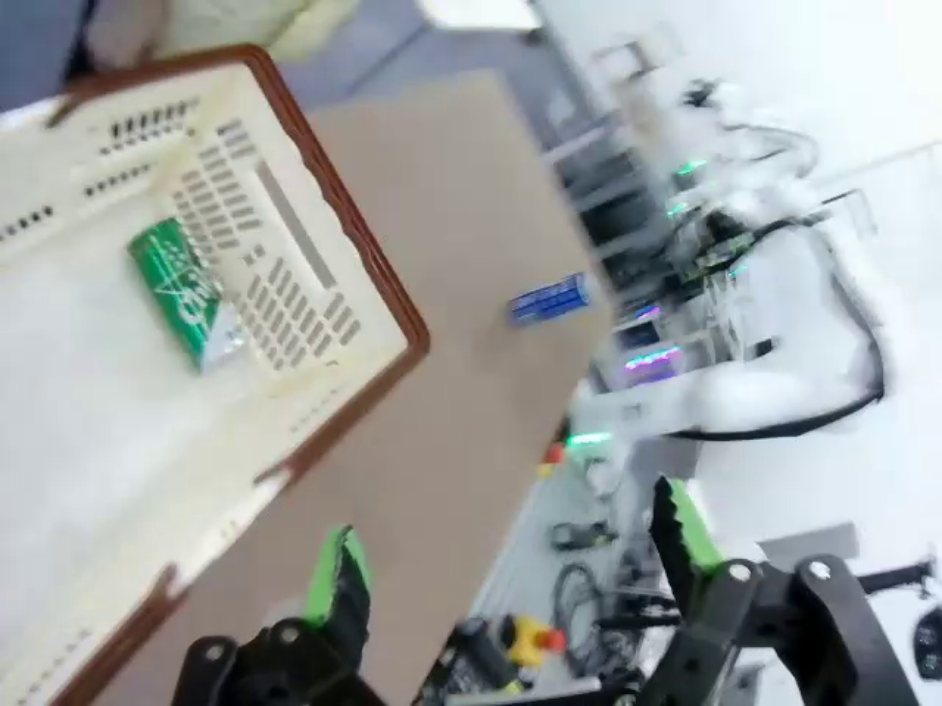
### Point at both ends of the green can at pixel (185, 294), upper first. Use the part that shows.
(146, 229) and (227, 357)

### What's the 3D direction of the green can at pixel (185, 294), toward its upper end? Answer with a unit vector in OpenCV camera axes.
(-0.51, -0.82, -0.25)

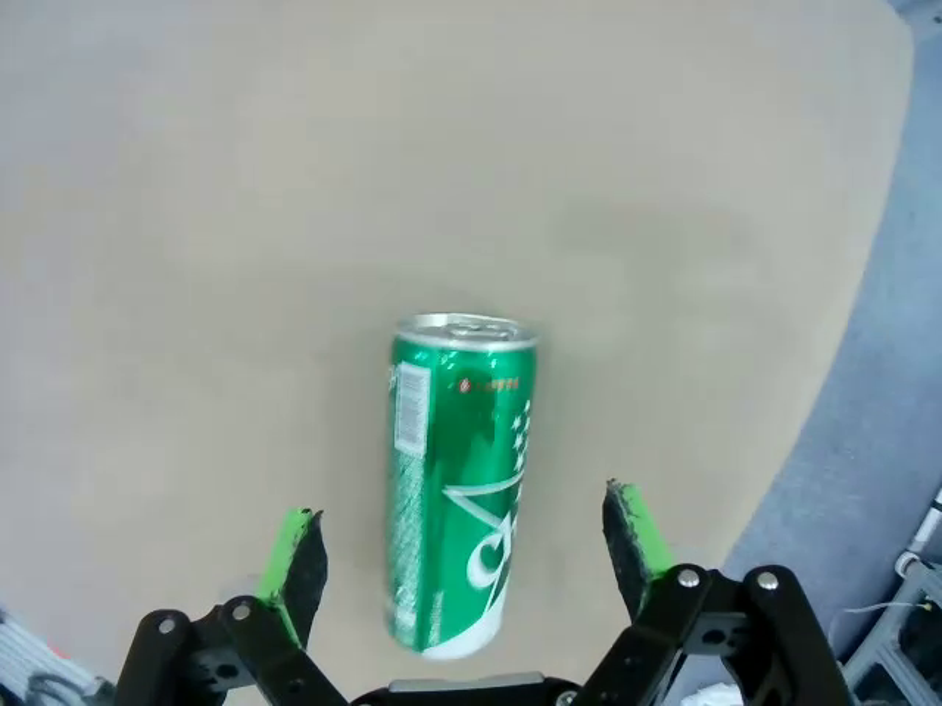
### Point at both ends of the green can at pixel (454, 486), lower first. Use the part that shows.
(444, 659) and (465, 314)

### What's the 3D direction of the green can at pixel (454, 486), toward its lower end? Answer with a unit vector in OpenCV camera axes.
(-0.06, 0.97, 0.23)

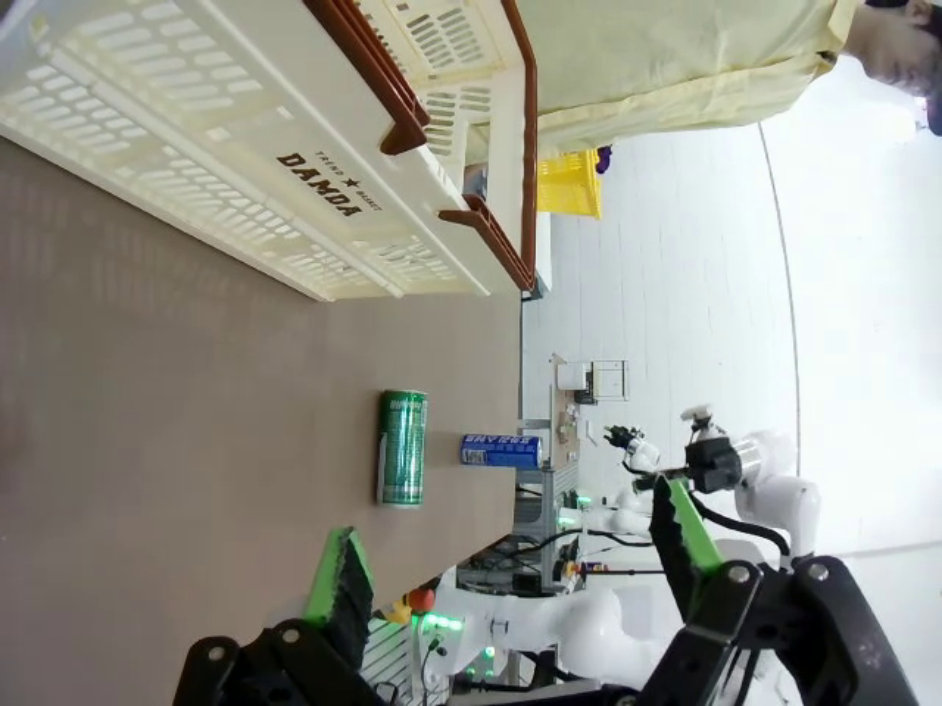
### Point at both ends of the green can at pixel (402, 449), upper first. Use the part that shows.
(404, 391) and (400, 507)

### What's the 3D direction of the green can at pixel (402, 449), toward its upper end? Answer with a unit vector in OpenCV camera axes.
(0.03, -0.99, 0.15)

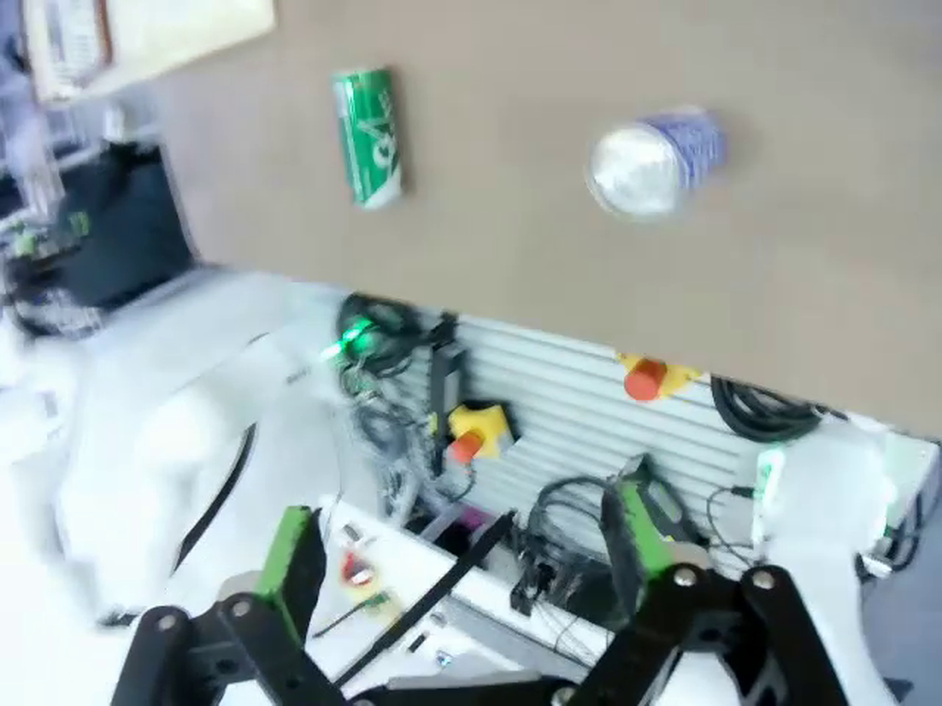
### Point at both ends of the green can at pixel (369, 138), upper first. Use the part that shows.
(364, 69) and (375, 207)

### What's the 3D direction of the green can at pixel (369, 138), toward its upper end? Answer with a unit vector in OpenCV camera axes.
(-0.04, -0.87, -0.48)

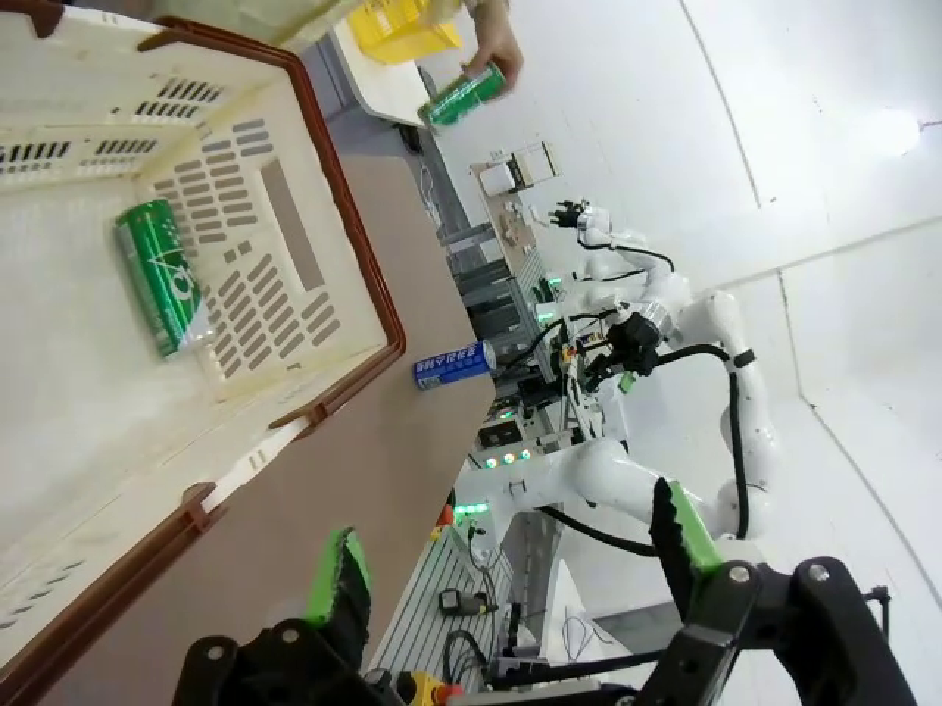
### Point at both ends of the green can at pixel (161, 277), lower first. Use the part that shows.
(188, 349) and (139, 205)

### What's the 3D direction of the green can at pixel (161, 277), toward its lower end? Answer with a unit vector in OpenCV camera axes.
(0.33, 0.93, 0.19)

